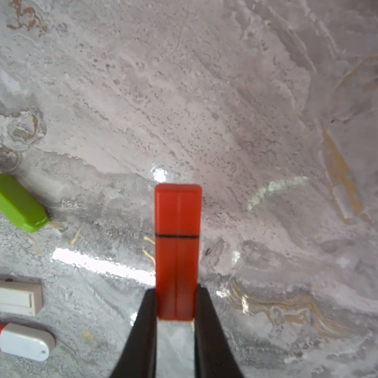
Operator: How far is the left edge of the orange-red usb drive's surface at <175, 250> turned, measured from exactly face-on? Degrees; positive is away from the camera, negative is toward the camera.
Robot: 0
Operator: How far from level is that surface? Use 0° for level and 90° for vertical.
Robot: 9 degrees
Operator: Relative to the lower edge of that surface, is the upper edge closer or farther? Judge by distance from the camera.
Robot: closer
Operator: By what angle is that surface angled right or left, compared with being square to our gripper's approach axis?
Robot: 0 degrees
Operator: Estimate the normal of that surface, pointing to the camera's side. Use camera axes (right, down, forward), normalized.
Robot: [0.06, 0.28, -0.96]
